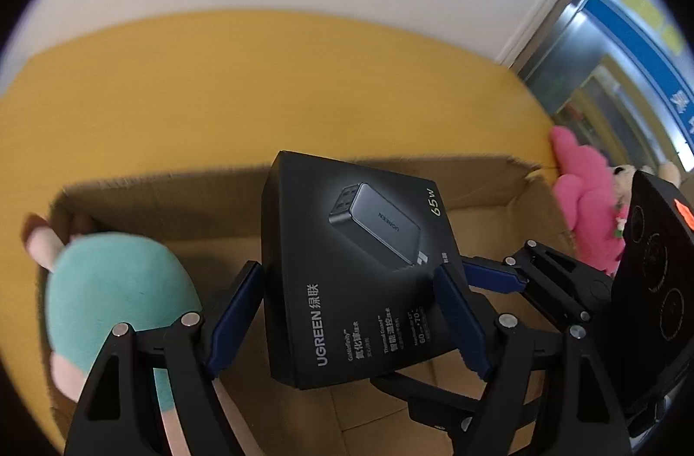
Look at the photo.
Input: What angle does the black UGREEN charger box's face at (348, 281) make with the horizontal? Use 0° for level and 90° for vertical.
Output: 9°
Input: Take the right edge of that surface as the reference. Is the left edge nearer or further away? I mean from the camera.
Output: nearer
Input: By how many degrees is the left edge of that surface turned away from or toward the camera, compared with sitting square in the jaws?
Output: 24° toward the camera
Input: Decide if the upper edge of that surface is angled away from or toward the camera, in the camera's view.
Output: away from the camera
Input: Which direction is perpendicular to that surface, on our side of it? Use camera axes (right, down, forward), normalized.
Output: (0.42, -0.35, -0.84)
